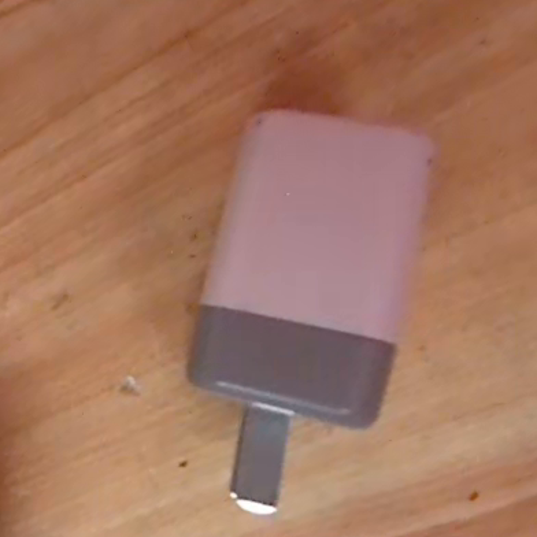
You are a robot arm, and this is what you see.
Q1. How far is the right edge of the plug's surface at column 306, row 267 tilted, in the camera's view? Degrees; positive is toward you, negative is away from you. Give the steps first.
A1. Normal (right, down, forward): [0.08, -0.15, -0.99]
Result: -6

